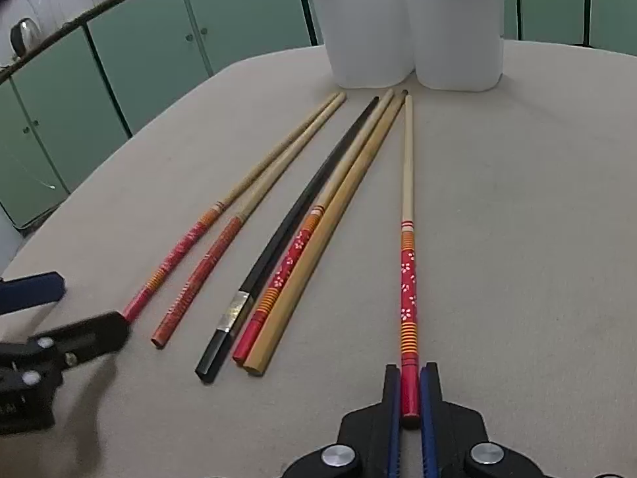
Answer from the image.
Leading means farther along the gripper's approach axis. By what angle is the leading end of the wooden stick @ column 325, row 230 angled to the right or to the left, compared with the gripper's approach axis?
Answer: 15° to the right.
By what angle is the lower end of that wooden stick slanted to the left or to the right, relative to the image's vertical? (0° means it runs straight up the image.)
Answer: 28° to the left.
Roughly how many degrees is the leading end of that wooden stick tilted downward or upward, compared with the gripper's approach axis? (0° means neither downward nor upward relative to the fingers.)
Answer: 34° upward.
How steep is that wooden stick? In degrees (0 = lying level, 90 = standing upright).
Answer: 0°.
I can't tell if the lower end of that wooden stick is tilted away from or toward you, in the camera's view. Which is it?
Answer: Toward me.
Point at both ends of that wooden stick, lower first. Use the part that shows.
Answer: column 253, row 374 and column 405, row 91
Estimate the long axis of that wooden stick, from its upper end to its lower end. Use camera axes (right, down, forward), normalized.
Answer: [-0.36, 0.68, -0.64]
